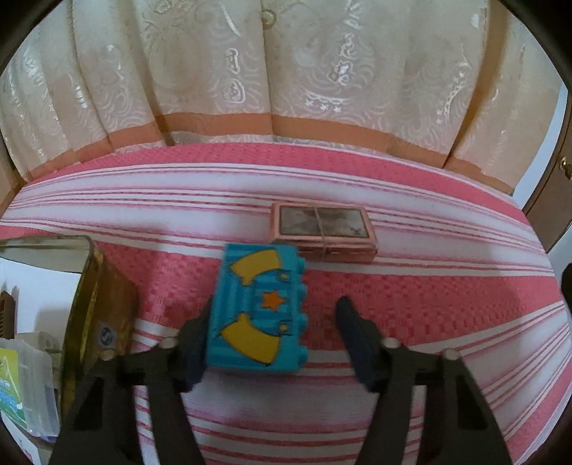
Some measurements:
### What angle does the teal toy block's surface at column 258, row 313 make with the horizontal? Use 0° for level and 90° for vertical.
2°.

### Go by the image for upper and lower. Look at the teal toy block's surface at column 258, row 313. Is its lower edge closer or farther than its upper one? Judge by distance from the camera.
Closer.

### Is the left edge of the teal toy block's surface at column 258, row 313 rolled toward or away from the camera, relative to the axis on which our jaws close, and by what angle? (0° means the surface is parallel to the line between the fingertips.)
2° toward.

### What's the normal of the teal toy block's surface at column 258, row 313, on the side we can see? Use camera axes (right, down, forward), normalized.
(0.07, -0.65, -0.76)

